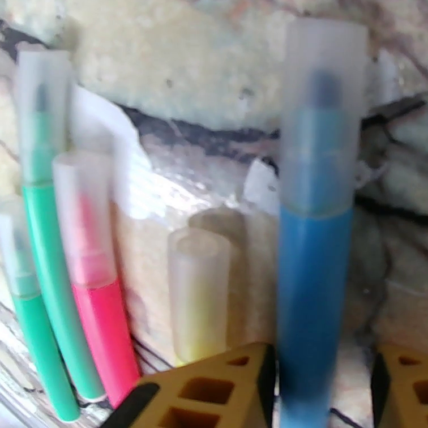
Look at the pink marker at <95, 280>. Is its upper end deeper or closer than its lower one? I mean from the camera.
closer

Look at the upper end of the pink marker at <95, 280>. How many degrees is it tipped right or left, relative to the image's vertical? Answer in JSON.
{"direction": "left", "degrees": 11}

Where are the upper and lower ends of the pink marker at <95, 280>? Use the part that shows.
<80, 150> and <130, 404>

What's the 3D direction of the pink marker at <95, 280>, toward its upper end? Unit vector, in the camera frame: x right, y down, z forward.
[0.02, -0.93, -0.37]

